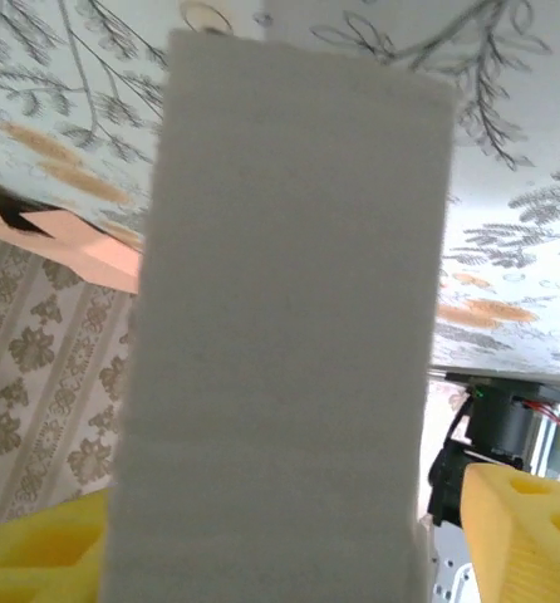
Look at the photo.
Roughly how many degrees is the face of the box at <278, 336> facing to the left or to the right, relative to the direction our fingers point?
Right by 6°.

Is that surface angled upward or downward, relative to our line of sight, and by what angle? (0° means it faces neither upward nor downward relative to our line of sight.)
Down by 6°.

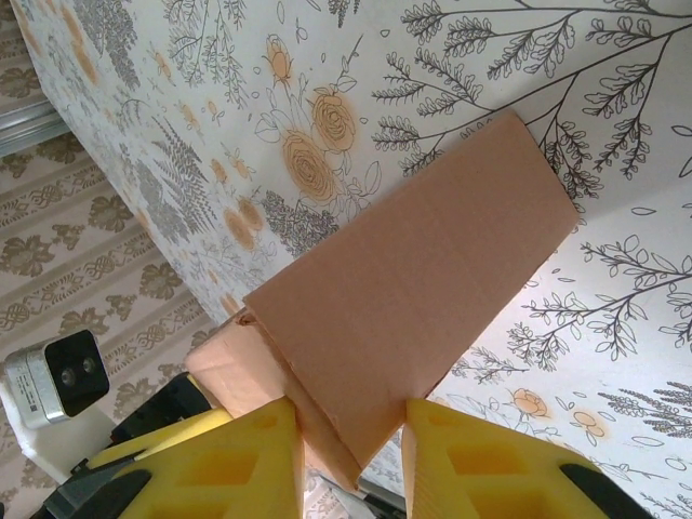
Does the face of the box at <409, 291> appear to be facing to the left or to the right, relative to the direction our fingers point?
Right.

